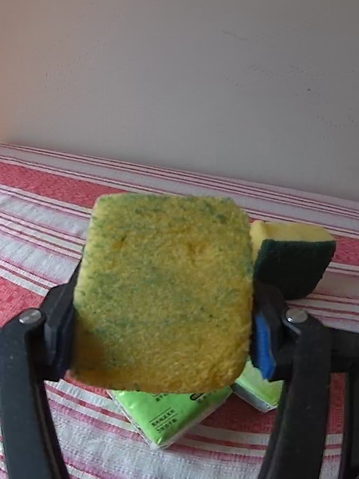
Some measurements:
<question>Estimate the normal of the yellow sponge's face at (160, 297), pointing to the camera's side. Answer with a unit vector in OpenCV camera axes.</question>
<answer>[0.01, -0.37, -0.93]</answer>
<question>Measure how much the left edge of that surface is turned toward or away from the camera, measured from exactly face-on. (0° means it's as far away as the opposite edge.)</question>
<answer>away by 3 degrees</answer>
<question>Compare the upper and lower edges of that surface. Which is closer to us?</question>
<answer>lower</answer>
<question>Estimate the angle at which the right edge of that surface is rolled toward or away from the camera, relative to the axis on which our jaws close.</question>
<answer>toward by 3 degrees</answer>
